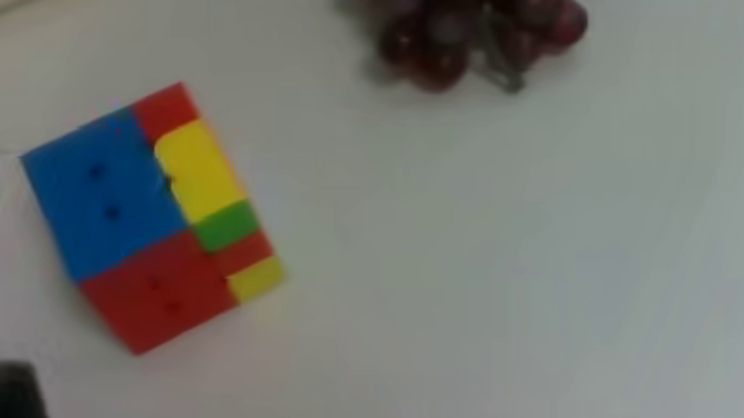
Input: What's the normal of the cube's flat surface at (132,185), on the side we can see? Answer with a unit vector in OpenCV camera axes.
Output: [-0.12, -0.41, -0.90]
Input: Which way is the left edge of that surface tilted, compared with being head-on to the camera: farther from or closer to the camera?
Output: farther from the camera
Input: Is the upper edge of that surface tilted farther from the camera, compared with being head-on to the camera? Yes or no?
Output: yes
